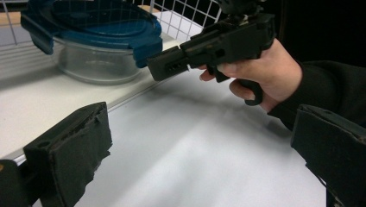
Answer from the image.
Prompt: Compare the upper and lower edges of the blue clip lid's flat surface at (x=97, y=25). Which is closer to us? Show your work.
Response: Normal (right, down, forward): [0.27, -0.69, -0.67]
Result: lower

